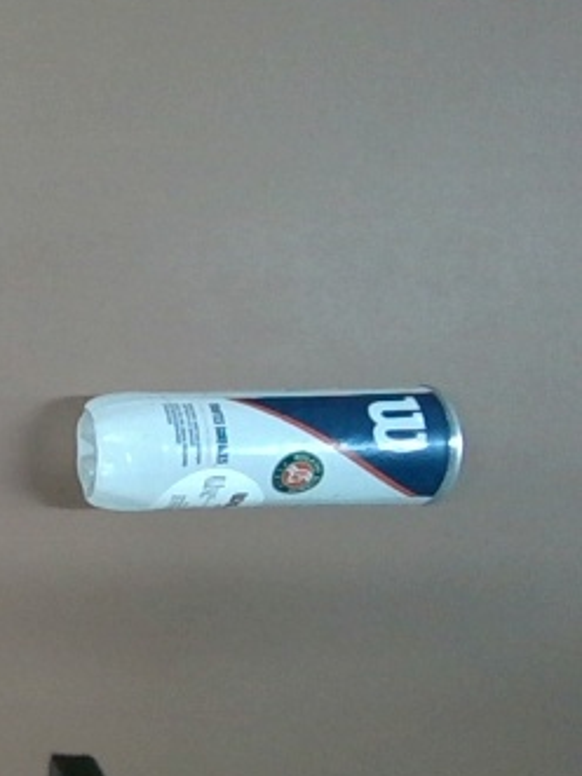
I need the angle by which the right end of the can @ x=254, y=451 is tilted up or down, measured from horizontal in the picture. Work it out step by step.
Ends: right x=461, y=448; left x=76, y=454
Result: up by 1°

